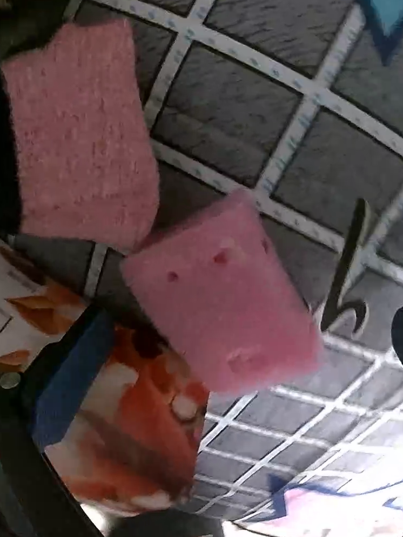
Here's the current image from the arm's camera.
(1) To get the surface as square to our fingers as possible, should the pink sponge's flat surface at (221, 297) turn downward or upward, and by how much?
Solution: turn it down by 2 degrees
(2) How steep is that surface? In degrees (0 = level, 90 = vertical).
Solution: 9 degrees
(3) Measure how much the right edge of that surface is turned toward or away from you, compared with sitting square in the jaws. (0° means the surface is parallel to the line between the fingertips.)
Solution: toward by 1 degree
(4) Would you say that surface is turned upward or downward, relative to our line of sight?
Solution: down
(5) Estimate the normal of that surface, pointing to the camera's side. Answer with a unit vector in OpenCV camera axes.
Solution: (-0.15, 0.38, -0.91)
